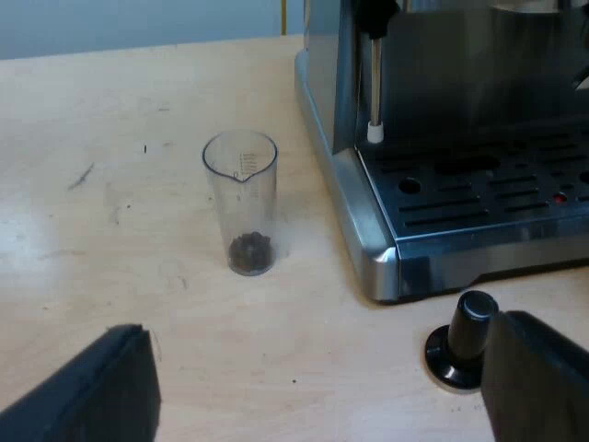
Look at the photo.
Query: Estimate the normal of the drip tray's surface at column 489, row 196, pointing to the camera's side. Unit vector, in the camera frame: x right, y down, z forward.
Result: [0.01, -0.70, -0.72]
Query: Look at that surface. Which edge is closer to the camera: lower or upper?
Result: The lower edge
